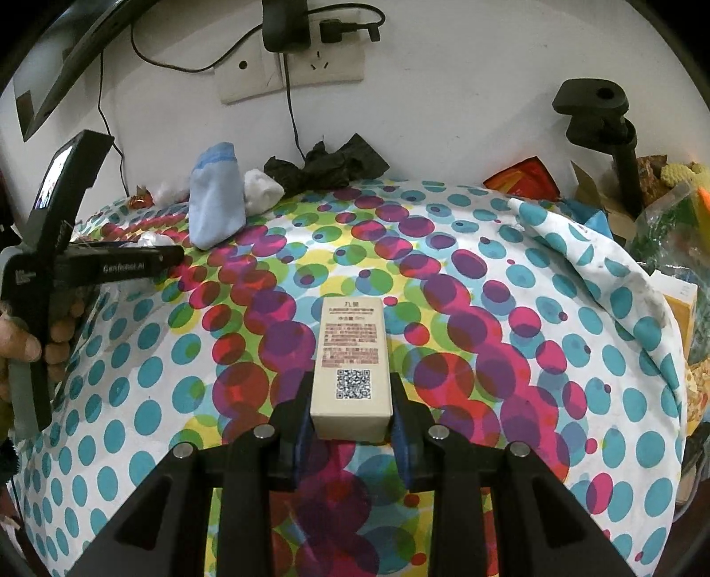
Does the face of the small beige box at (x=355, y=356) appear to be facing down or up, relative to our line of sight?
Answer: Up
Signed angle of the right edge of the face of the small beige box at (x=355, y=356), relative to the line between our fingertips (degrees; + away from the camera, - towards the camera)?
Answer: -3
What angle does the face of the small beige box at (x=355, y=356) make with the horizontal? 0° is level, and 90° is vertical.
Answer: 3°
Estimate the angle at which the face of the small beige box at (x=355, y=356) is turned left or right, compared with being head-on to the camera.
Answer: 2° left
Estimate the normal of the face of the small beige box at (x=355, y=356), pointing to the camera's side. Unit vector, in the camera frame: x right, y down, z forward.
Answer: x=-0.03, y=-0.71, z=-0.70
